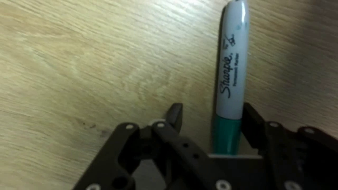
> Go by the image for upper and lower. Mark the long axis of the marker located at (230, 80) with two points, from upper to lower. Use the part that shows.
(236, 0) and (225, 154)
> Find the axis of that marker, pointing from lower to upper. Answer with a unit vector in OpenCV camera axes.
(-0.01, -0.96, -0.27)
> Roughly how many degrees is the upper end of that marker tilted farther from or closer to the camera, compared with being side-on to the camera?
Closer by 12°.
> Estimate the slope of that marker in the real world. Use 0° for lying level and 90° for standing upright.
1°.
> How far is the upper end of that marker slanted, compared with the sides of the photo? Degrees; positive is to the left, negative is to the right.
-4
